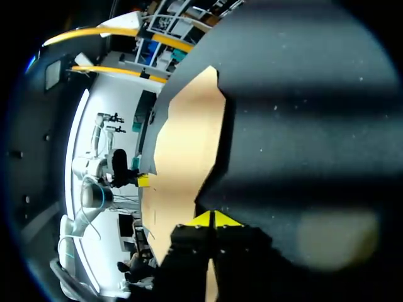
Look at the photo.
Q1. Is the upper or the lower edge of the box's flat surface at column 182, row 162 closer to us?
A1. the lower edge

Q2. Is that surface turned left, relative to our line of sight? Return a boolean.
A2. true

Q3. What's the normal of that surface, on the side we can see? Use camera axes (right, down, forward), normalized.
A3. (-0.84, -0.18, -0.50)

